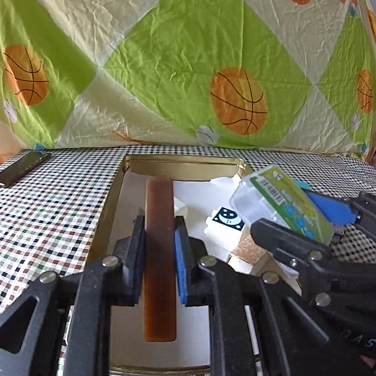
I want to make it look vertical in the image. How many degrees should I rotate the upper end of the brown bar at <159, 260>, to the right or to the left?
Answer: Turn it left by 1°.
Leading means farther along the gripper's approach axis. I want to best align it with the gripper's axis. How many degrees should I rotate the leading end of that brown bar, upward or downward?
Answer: Turn it down by 43°.
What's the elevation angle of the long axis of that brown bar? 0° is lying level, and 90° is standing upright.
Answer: 32°.
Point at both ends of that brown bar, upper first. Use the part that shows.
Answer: <161, 177> and <157, 341>
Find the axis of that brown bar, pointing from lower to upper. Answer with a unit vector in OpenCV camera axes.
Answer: (-0.05, -0.89, 0.44)
